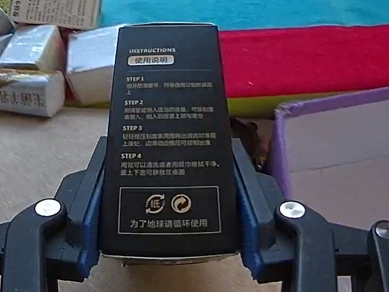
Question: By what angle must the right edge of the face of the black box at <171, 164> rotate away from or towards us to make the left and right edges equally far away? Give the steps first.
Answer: Normal (right, down, forward): (0.07, -0.44, -0.90)
Result: turn it towards us by 1 degree

